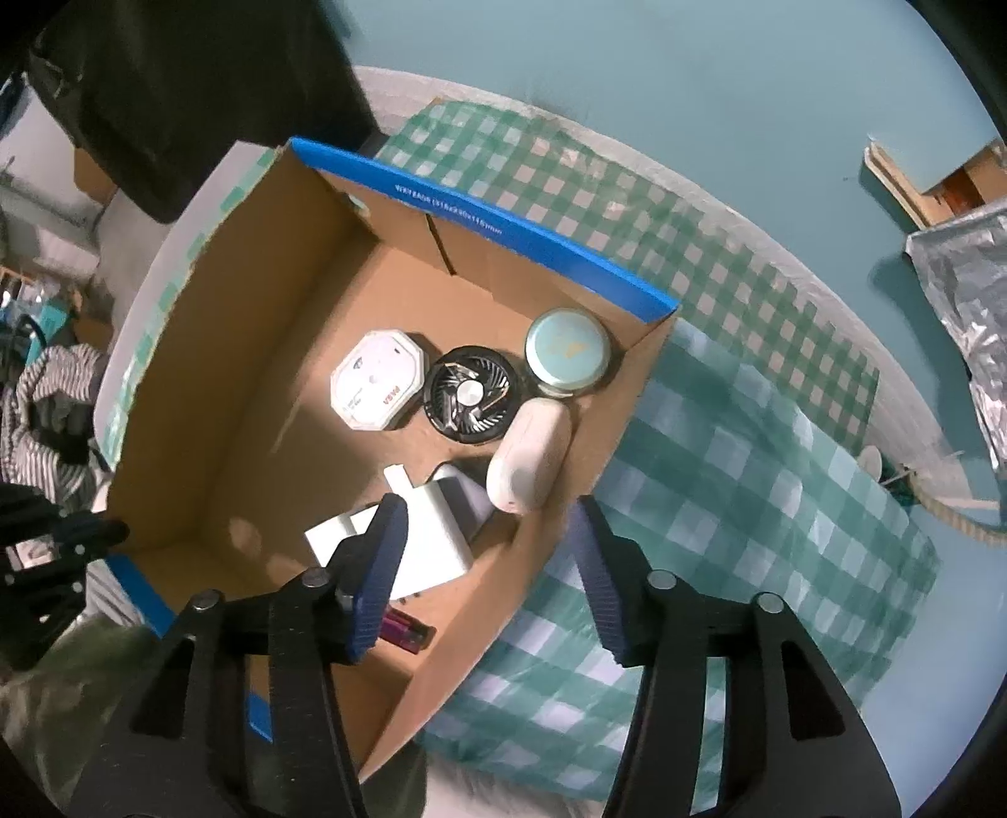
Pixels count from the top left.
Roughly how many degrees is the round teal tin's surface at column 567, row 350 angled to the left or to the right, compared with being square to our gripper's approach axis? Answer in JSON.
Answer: {"direction": "left", "degrees": 6}
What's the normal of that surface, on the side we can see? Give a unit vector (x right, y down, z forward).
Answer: [-0.06, -0.07, -1.00]
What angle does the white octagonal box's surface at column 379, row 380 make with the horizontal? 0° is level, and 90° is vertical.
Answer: 1 degree
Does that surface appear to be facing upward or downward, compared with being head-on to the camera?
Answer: up
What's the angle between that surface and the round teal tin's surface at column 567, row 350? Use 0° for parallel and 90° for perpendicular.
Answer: 1 degree
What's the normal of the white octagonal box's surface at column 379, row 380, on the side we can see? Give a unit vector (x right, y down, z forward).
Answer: [-0.04, -0.08, -1.00]
